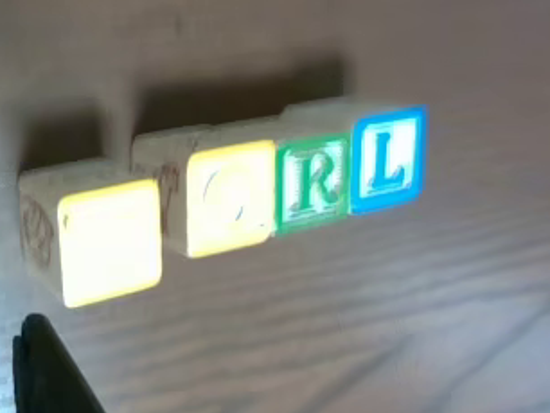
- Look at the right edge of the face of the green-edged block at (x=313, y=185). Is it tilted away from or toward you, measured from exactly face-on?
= Away.
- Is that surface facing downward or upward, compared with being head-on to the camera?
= Down.
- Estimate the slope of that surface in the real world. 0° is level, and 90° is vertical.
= 1°.
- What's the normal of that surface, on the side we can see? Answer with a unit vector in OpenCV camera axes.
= (0.66, 0.25, -0.71)
